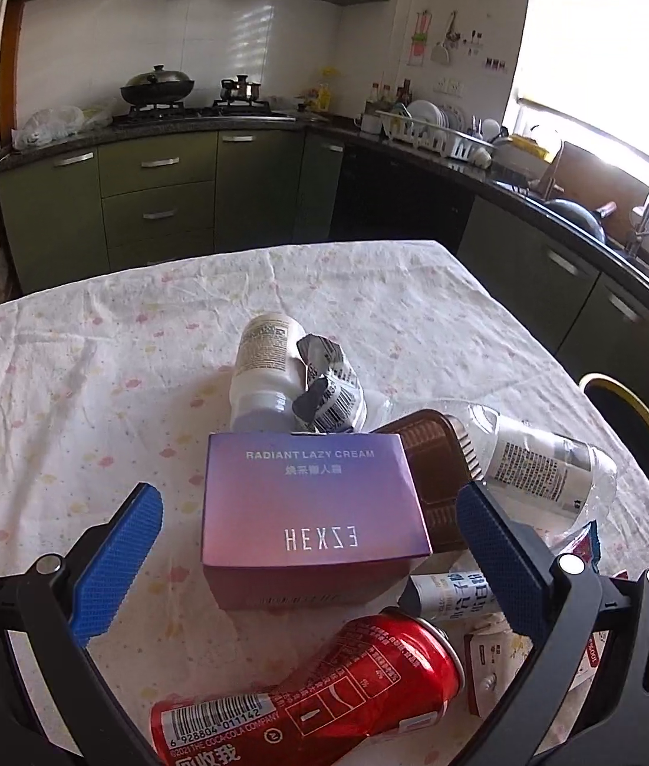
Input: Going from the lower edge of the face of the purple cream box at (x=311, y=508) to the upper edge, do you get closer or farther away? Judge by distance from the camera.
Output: Farther away.
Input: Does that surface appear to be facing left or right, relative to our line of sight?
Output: Right.
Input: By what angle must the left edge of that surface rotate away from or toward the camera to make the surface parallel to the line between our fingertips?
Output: Turn it 6 degrees away from the camera.
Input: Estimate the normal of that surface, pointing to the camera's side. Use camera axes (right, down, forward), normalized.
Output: (0.16, -0.68, -0.71)
